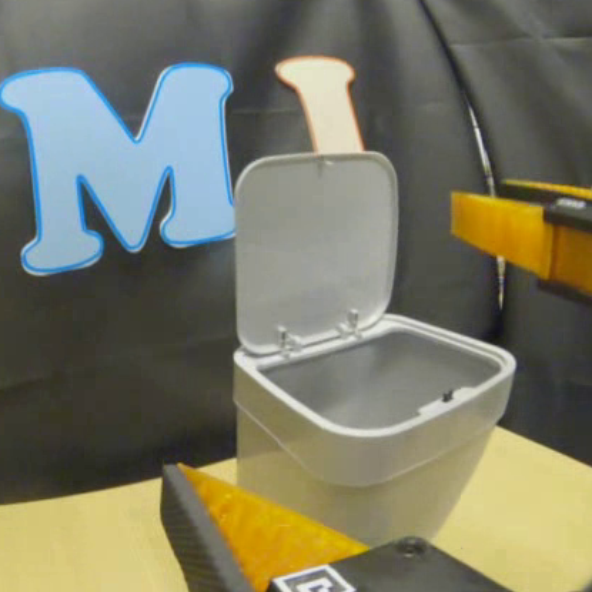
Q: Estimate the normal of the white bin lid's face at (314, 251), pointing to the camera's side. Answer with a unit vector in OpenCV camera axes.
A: x=0.59, y=0.30, z=-0.75
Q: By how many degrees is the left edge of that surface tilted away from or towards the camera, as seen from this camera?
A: 40 degrees towards the camera.
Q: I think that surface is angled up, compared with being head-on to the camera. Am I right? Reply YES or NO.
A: NO
